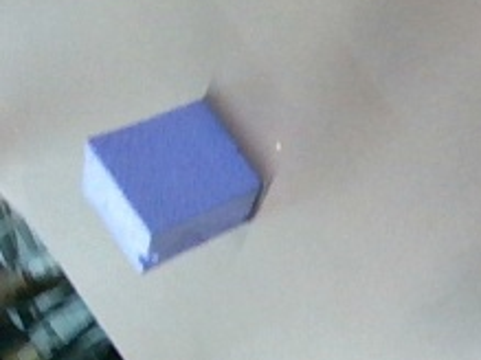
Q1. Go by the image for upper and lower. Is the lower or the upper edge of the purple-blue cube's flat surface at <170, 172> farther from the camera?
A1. Upper

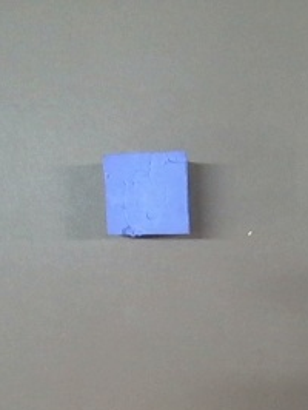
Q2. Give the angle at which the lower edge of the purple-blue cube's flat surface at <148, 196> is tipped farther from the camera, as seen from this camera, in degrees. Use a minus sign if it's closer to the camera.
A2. -3

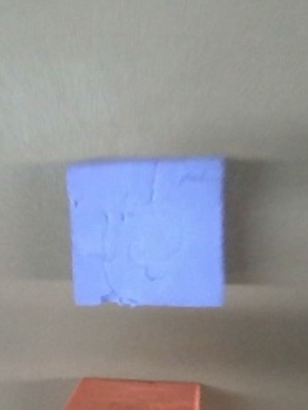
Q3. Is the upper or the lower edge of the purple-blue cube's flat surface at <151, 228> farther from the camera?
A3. Lower

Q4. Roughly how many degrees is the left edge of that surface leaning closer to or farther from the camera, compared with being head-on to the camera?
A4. 5° farther

